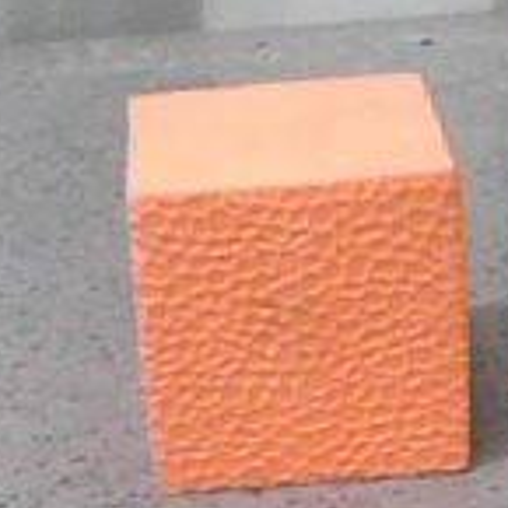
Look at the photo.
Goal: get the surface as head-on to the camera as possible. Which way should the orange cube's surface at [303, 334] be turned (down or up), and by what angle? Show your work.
Normal (right, down, forward): x=0.04, y=0.38, z=-0.92
Result: turn it 25° up
